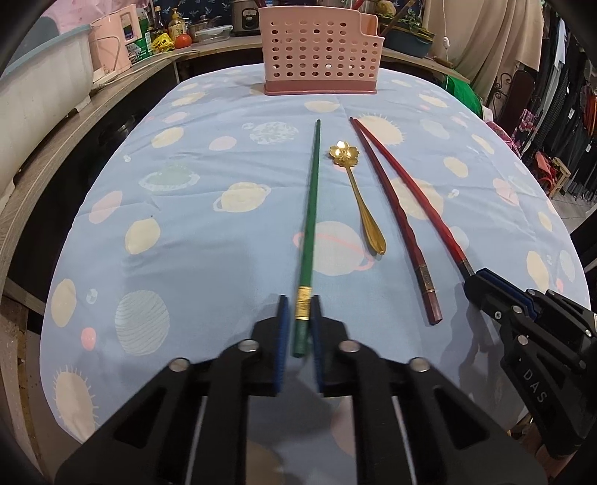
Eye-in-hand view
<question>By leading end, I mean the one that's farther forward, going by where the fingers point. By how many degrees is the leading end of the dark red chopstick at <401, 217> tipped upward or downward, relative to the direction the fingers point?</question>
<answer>up by 42°</answer>
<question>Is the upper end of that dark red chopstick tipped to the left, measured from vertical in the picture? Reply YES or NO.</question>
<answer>YES</answer>
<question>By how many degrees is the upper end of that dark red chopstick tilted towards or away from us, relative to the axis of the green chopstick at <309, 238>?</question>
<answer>towards by 5°</answer>
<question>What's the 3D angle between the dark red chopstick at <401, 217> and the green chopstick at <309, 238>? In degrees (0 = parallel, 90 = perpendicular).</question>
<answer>11°</answer>
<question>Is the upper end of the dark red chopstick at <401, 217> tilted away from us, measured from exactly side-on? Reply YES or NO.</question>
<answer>YES</answer>
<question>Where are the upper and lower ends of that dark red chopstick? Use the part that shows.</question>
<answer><350, 117> and <436, 323></answer>
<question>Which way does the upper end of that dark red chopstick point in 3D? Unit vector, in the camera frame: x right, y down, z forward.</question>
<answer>[-0.09, -0.84, 0.54]</answer>
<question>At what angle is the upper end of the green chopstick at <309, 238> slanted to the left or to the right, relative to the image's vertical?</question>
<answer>right by 5°</answer>
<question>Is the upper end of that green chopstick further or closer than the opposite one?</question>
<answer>further</answer>
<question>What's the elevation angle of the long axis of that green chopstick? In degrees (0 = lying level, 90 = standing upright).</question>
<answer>1°</answer>
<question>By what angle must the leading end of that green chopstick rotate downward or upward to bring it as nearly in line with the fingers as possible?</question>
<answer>turn it down by 42°</answer>
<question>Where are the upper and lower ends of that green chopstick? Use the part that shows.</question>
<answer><318, 119> and <298, 357></answer>
